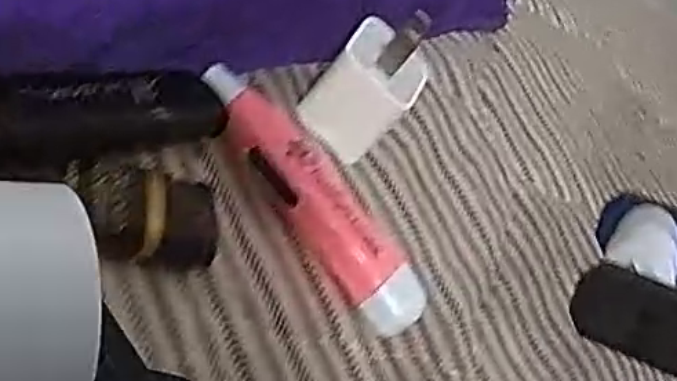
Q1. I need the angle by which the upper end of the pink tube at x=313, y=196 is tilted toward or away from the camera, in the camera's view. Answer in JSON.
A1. {"direction": "away", "degrees": 3}

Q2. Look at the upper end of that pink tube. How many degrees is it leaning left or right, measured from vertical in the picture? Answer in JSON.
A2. {"direction": "left", "degrees": 37}

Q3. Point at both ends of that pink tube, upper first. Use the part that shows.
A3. x=209, y=68 and x=408, y=328

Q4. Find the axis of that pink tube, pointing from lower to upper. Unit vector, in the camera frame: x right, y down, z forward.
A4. [-0.65, -0.76, 0.03]

